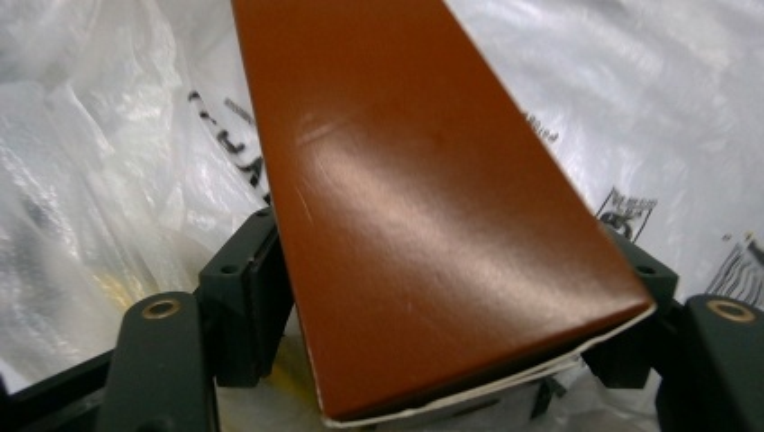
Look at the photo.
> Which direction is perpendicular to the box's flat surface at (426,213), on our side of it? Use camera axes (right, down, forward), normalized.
[-0.09, -0.41, -0.91]
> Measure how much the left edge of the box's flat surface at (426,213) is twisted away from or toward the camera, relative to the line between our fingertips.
6 degrees away from the camera
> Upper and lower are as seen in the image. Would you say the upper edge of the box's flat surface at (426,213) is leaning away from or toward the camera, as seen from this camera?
away from the camera
